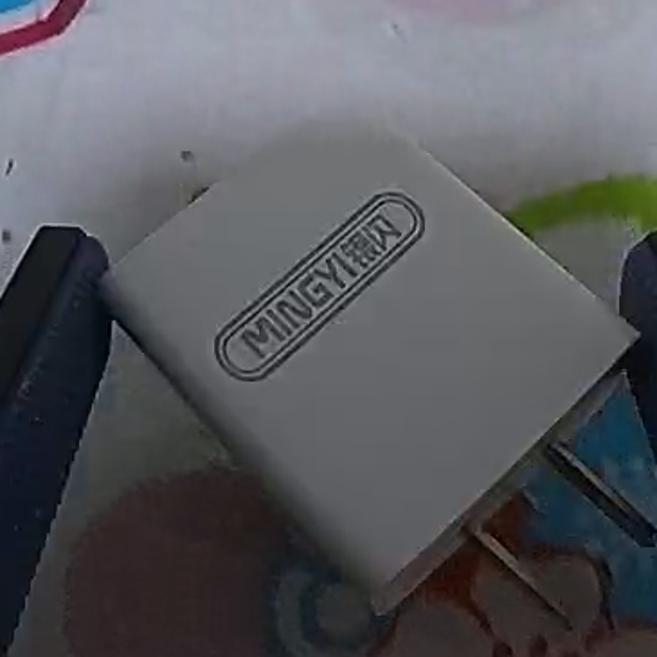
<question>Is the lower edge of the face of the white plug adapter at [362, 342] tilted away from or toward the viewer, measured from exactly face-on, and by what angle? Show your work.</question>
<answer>Normal (right, down, forward): x=-0.09, y=-0.33, z=-0.94
Result: Toward by 18°.</answer>
